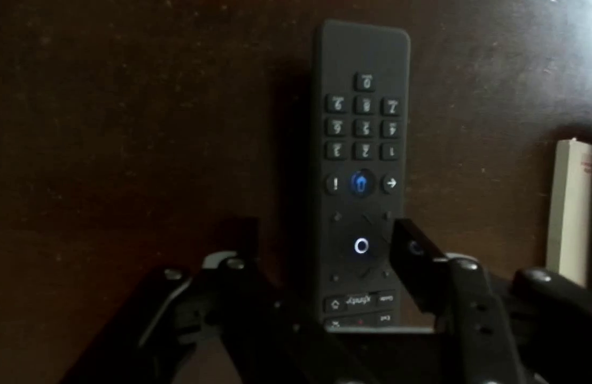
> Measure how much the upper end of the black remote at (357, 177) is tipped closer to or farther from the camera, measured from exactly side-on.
0°
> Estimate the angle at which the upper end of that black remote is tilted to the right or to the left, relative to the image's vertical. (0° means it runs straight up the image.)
right by 2°
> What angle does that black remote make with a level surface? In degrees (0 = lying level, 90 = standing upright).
2°
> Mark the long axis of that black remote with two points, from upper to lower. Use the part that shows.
(362, 16) and (353, 331)
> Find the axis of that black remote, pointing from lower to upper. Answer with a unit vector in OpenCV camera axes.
(0.02, -1.00, -0.04)
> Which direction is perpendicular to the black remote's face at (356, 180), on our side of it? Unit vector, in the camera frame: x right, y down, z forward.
(0.42, 0.04, -0.91)
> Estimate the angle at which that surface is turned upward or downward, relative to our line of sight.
down by 1°
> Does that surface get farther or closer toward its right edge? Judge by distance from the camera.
farther
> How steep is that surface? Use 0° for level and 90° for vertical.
2°
